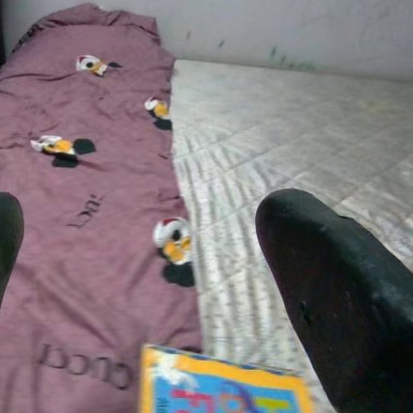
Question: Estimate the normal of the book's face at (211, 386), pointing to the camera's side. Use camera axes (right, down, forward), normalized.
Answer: x=0.38, y=-0.69, z=-0.61

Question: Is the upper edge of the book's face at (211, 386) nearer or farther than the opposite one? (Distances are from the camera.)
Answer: farther

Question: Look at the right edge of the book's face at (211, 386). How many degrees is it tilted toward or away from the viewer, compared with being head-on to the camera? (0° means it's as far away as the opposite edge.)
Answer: 26 degrees away

